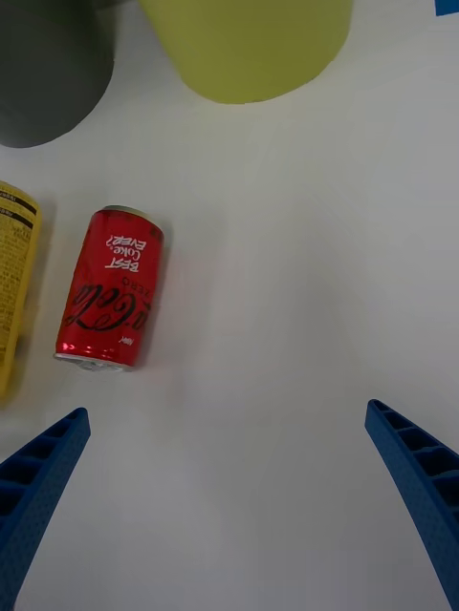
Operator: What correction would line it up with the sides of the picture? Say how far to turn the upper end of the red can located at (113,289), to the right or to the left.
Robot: Turn it to the left by 14 degrees.
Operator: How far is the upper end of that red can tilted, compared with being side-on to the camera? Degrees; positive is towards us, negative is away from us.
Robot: -16
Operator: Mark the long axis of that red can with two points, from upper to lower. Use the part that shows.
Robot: (134,209) and (93,369)
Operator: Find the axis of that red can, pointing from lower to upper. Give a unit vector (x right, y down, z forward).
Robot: x=0.16, y=-0.95, z=0.28
